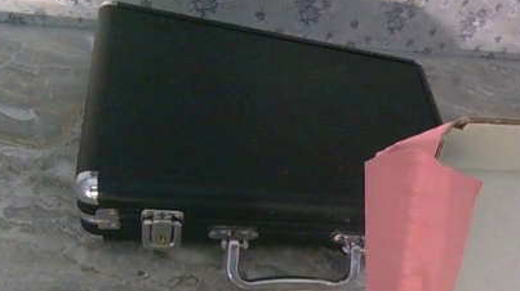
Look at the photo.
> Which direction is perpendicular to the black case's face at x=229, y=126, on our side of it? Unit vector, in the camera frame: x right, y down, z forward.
x=0.18, y=-0.68, z=-0.71
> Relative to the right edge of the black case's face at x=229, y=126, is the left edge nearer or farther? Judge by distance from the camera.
Nearer.
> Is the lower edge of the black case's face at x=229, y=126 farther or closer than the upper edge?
Closer.
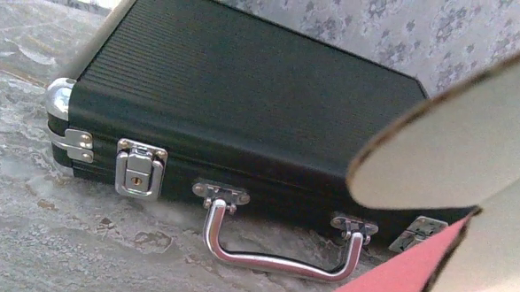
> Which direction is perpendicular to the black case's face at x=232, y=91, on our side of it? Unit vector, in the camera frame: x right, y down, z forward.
x=0.32, y=-0.73, z=-0.60
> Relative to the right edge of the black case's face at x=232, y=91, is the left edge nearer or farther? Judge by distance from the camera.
Nearer.
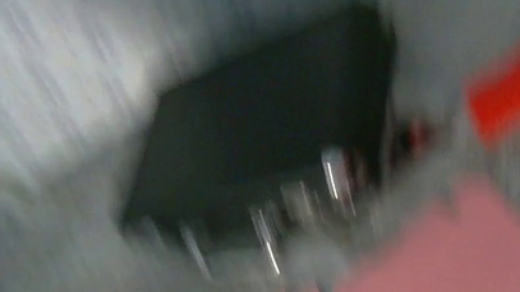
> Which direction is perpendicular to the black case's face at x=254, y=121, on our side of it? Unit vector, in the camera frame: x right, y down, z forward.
x=-0.65, y=-0.51, z=-0.57
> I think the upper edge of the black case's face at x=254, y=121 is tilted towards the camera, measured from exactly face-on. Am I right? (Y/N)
N
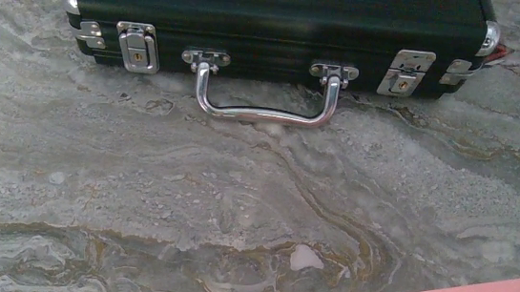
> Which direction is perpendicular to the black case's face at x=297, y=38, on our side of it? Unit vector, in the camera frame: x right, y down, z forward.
x=-0.04, y=0.75, z=-0.66
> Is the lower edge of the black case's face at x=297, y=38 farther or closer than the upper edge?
Farther.
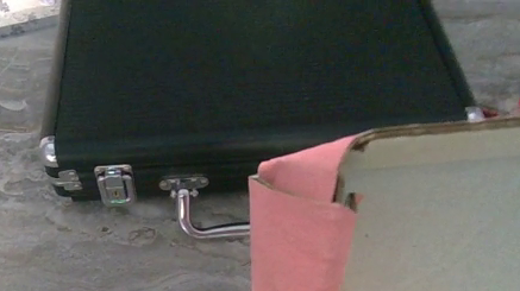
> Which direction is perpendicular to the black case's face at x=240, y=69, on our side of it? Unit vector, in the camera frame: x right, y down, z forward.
x=0.08, y=-0.67, z=-0.73
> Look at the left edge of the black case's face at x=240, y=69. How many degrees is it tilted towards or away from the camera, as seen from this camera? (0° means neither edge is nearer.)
3° towards.
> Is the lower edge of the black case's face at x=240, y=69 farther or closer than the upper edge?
Closer.
